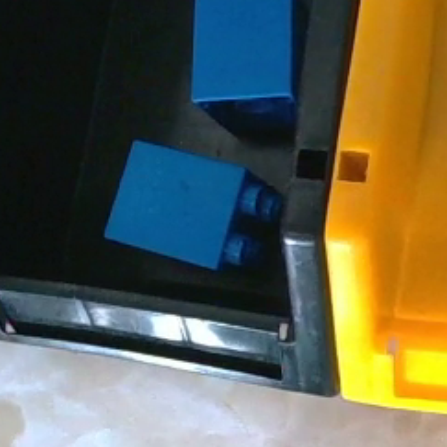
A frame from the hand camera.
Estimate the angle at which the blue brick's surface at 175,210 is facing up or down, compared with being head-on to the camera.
11° up.

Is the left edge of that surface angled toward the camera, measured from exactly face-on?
Nope.

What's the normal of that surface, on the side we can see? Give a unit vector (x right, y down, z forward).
x=-0.32, y=-0.15, z=-0.93

